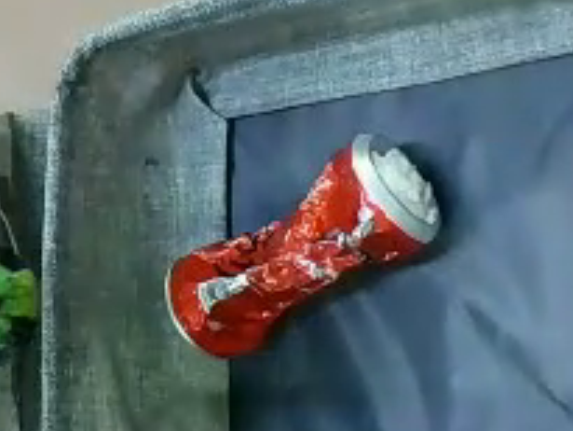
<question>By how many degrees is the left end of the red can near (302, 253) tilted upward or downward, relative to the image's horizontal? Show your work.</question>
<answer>Ends: left (179, 328); right (424, 176)
Result: 32 degrees down.</answer>
